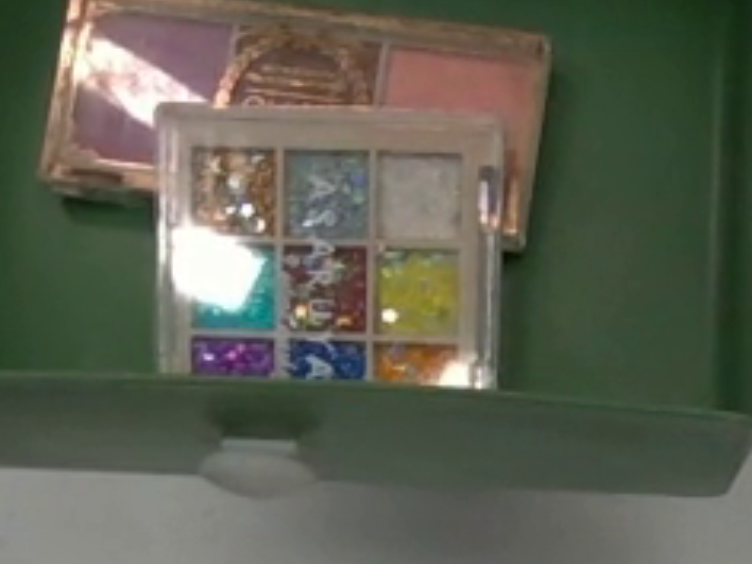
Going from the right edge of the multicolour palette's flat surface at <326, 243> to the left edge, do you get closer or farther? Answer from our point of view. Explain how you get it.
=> Normal (right, down, forward): [-0.18, -0.20, -0.96]
Result: farther
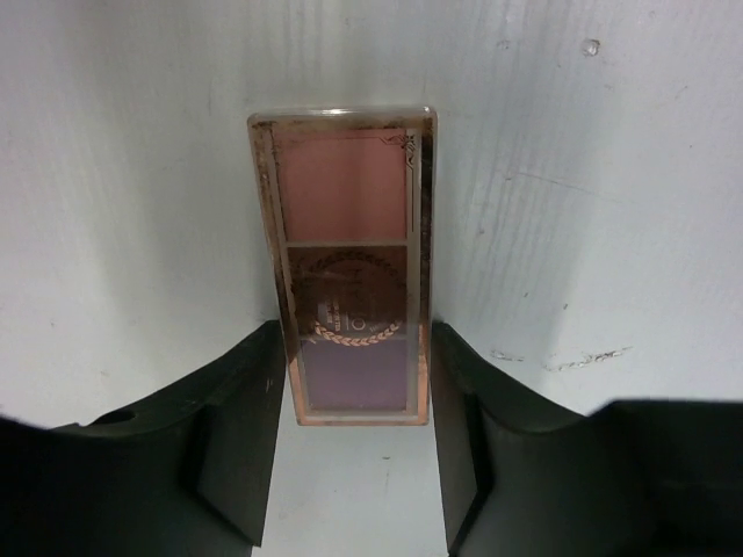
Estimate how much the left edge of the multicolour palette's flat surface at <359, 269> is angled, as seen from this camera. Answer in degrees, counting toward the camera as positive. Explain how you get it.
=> Normal (right, down, forward): [-0.04, 0.46, -0.89]
Result: -4
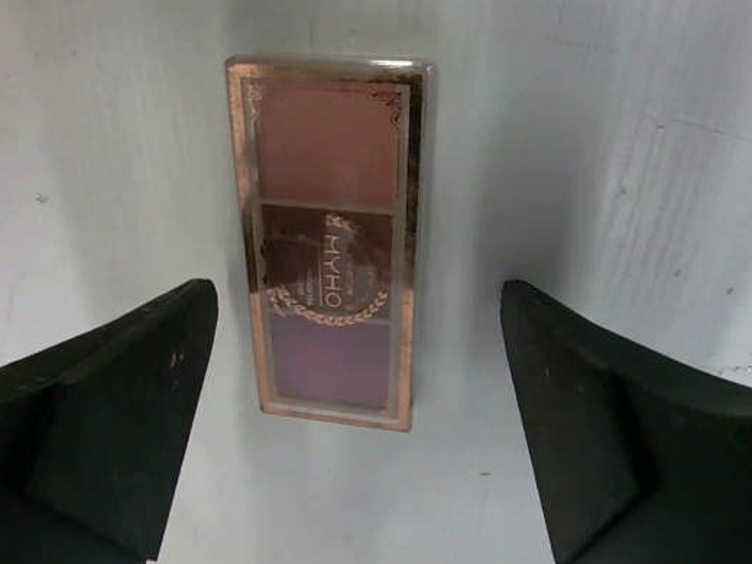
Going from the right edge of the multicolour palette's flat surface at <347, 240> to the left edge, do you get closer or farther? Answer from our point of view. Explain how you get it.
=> Normal (right, down, forward): [-0.20, 0.51, -0.84]
Result: farther
